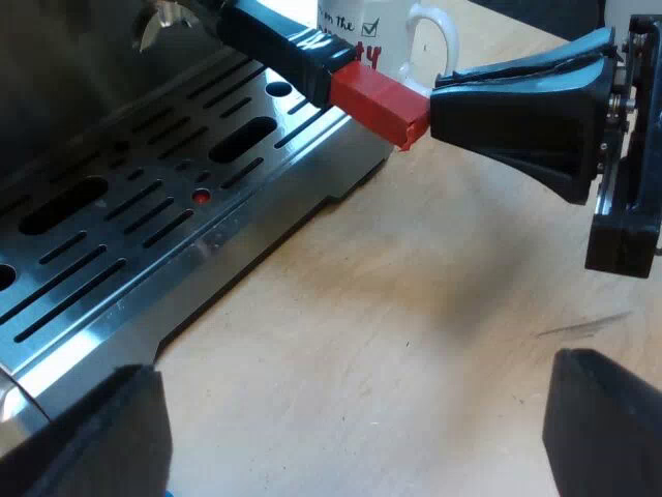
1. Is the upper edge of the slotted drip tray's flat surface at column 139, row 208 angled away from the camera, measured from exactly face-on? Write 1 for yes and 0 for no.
1
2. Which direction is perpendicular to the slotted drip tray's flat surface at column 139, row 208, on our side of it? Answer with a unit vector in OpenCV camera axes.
[0.06, -0.65, -0.76]
